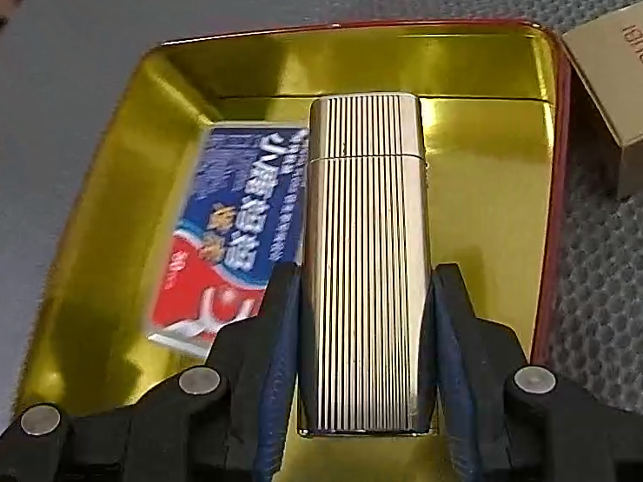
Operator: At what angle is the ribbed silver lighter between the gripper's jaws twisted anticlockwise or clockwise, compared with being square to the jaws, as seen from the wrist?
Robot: clockwise by 1 degree
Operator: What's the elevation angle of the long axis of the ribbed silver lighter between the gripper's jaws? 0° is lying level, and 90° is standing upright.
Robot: 3 degrees
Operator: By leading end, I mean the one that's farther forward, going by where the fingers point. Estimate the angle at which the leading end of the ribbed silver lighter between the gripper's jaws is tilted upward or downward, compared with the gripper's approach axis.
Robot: up by 50 degrees
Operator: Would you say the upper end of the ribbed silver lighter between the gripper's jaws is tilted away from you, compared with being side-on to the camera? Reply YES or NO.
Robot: YES
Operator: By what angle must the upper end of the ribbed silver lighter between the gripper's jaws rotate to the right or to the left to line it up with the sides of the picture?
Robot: turn it left by 1 degree
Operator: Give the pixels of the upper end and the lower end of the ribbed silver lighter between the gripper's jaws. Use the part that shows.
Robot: (367, 92) and (363, 437)
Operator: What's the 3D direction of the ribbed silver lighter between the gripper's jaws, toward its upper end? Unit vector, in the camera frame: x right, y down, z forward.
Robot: (0.04, -0.97, 0.26)
